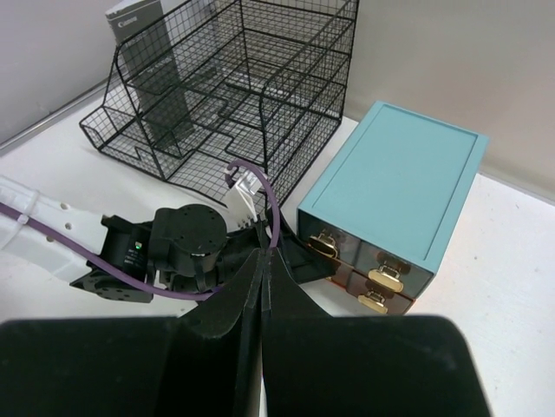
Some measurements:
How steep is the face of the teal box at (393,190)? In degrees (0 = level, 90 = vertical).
0°

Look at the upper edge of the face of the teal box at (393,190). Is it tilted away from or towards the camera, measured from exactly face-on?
Away

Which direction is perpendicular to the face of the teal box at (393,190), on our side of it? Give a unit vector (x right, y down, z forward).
[-0.04, -0.59, -0.80]

